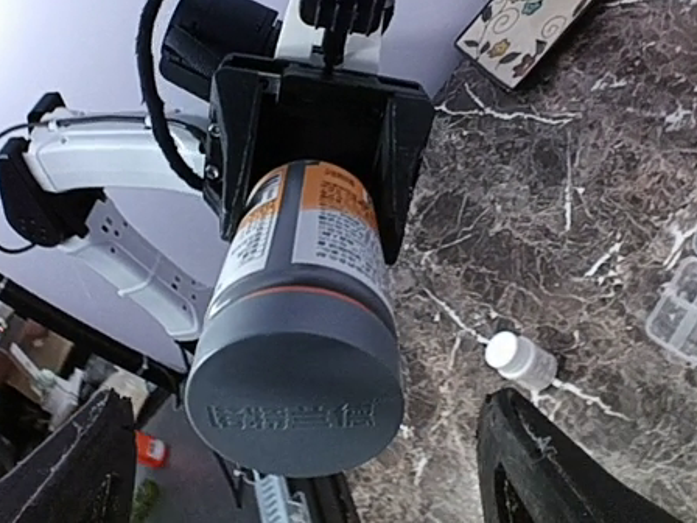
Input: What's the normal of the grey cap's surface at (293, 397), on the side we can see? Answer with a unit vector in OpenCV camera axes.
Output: x=0.03, y=0.48, z=-0.88
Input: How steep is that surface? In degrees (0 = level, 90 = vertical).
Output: 78 deg.
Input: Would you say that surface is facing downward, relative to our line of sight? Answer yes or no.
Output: Yes.
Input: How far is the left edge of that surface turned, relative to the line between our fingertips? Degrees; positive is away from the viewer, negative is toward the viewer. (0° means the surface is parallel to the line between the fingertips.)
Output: 2
